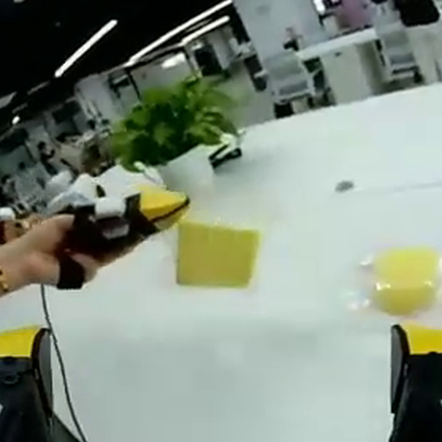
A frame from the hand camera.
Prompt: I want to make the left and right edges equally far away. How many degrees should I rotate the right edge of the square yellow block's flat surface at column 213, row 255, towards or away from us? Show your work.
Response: Normal (right, down, forward): [0.03, 0.16, -0.99]
Result: 0 degrees

